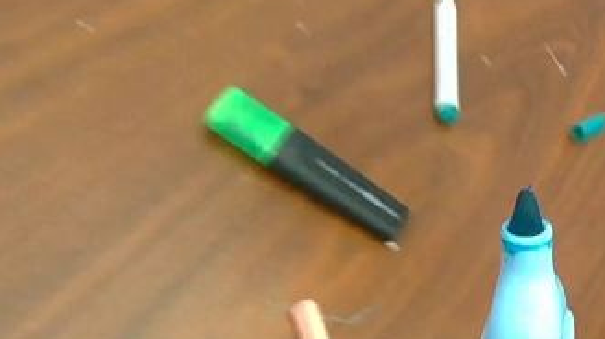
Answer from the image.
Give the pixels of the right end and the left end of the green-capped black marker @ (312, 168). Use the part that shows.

(402, 229) and (214, 101)

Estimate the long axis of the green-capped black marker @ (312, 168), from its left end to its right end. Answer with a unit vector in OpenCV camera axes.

(0.82, 0.57, -0.05)

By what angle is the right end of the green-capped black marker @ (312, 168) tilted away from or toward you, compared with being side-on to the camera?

2 deg toward.

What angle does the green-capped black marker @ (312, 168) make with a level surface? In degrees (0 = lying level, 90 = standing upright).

3 deg.

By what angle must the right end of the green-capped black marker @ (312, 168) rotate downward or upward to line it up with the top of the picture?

Turn it 34 deg up.

